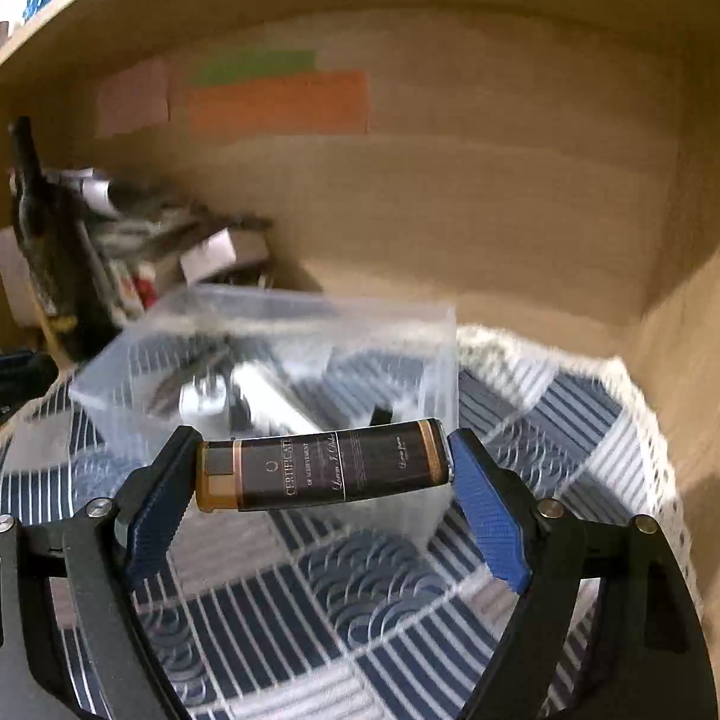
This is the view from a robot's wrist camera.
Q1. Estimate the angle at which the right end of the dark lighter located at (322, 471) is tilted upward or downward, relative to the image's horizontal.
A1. 7° up.

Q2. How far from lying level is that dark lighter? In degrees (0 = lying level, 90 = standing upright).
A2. 1°.

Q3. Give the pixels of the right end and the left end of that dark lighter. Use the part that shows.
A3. (449, 450) and (194, 481)

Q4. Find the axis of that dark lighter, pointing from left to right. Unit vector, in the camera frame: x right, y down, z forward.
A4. (0.98, -0.11, 0.17)

